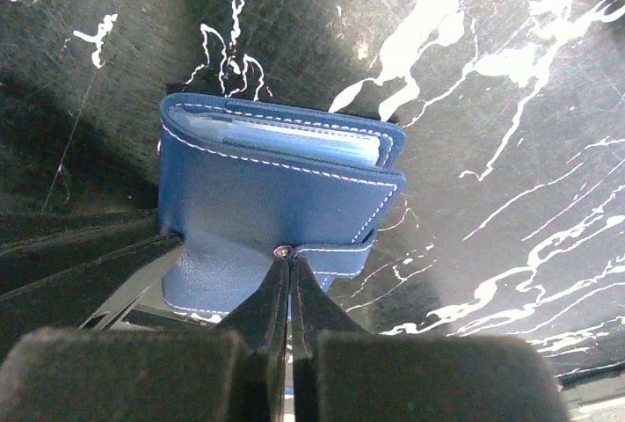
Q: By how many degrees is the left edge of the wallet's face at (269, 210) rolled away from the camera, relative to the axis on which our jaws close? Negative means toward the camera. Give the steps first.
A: Normal (right, down, forward): x=-0.01, y=0.76, z=-0.65
Line between the fingertips: x=1.00, y=-0.01, z=0.06
Result: 3
